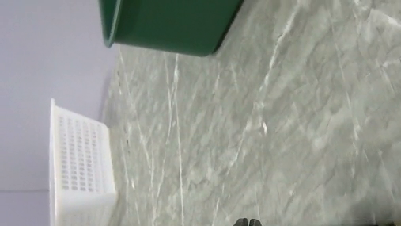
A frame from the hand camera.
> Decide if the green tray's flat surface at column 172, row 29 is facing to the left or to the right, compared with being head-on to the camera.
to the right
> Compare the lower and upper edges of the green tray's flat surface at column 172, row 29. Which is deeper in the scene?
the lower edge
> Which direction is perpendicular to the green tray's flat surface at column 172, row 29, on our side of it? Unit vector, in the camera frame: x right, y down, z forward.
[0.28, 0.77, -0.57]
